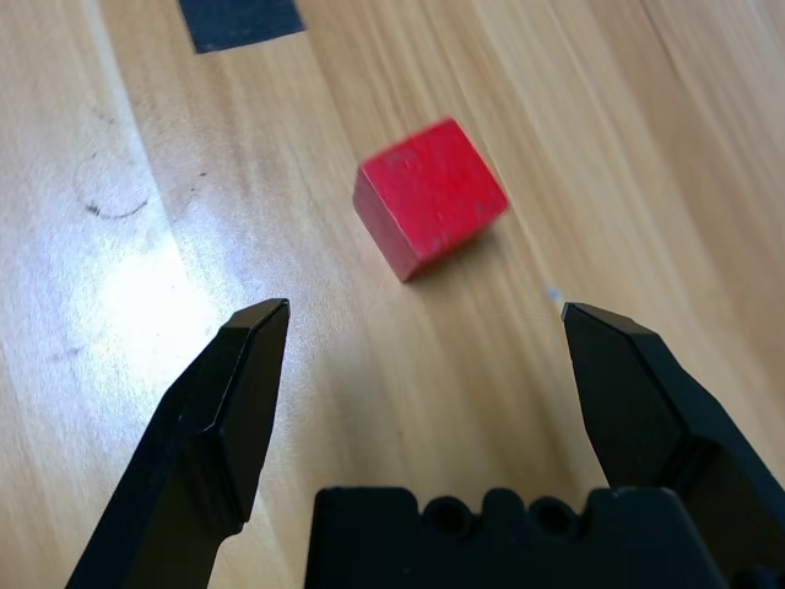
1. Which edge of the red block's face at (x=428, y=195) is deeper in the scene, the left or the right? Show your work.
Normal (right, down, forward): [0.11, -0.20, -0.97]
Result: right
